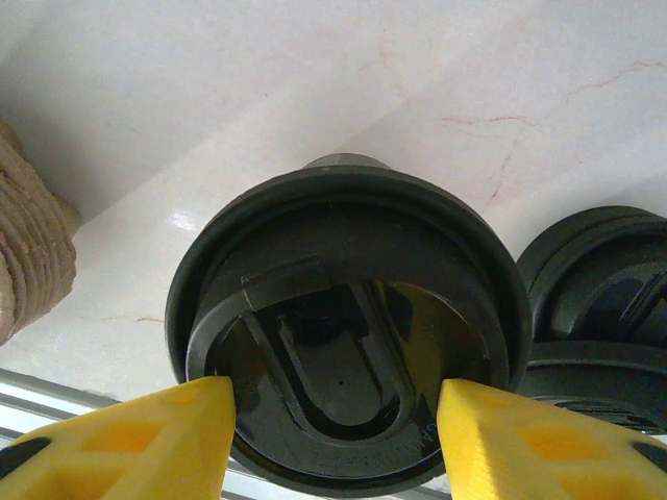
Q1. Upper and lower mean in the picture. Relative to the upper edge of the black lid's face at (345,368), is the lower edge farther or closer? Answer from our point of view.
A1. Farther

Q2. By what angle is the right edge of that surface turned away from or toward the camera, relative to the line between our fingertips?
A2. 0 degrees

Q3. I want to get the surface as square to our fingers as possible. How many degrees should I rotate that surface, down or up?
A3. Turn it down by 2 degrees

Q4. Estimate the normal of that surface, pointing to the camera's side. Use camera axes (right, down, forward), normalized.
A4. [-0.01, 0.42, -0.91]

